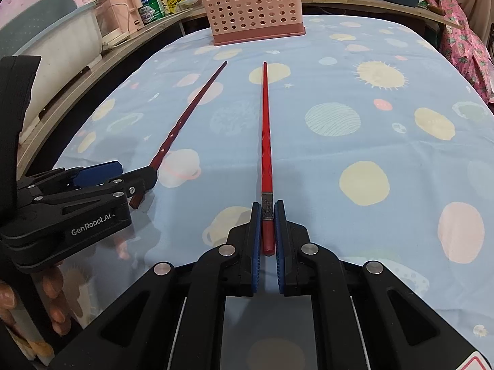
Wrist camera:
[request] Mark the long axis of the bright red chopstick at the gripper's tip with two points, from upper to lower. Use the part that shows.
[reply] (264, 61) and (268, 256)
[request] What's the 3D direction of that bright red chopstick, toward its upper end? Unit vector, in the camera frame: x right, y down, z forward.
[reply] (0.04, -0.82, 0.58)
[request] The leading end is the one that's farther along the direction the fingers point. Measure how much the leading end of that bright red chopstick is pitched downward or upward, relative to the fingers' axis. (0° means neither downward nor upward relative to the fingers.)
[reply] 32 degrees up
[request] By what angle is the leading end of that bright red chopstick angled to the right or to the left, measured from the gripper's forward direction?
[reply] 1 degree left
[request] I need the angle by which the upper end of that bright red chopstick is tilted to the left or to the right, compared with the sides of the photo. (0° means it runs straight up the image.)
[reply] 1 degree left
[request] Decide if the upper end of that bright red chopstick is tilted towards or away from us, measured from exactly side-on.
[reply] Away
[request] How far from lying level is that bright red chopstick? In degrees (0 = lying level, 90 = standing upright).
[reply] 2 degrees
